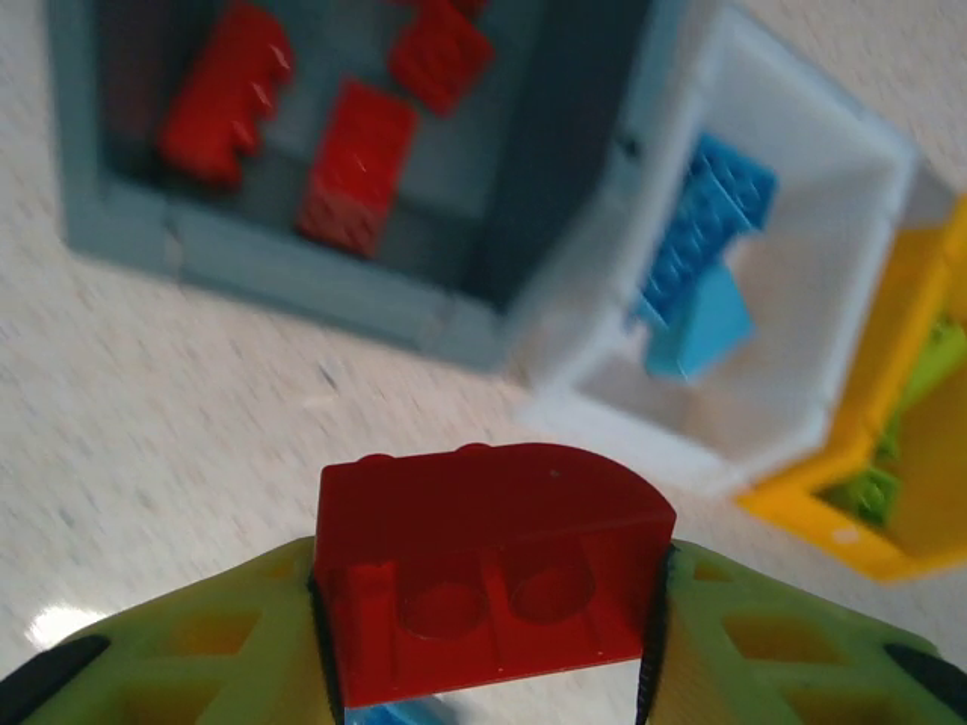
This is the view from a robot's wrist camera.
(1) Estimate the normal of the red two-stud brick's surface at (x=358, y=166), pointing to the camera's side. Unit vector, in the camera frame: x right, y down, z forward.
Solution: (0.34, 0.07, -0.94)
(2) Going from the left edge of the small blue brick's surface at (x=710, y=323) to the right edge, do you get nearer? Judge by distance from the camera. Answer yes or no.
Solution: No.
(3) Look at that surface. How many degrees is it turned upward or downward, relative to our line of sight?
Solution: Downward by 2°.
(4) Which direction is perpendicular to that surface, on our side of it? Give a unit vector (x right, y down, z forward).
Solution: (0.31, 0.08, -0.95)
